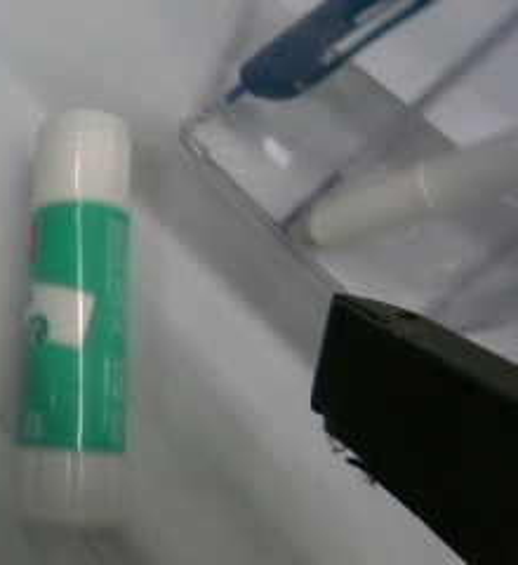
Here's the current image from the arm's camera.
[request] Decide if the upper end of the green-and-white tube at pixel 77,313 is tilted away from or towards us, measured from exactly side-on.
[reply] Away.
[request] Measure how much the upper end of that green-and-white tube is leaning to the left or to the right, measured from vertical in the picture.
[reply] Right by 3 degrees.
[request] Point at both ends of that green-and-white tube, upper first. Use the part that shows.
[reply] 88,111 and 65,523
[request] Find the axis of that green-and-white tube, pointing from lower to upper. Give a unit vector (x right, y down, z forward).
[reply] [-0.03, -0.96, 0.26]
